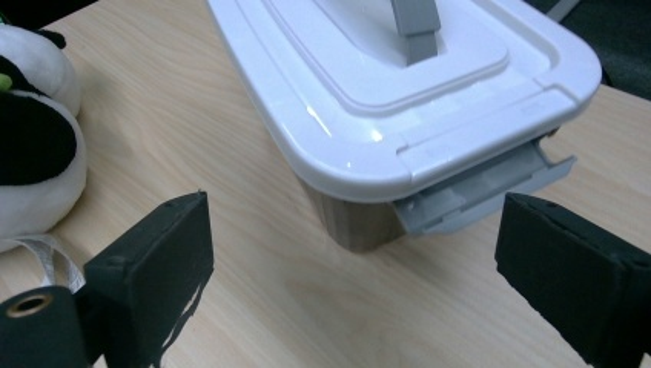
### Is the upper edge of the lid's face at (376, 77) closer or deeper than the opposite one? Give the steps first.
Normal (right, down, forward): x=-0.02, y=-0.55, z=-0.83
Result: Deeper

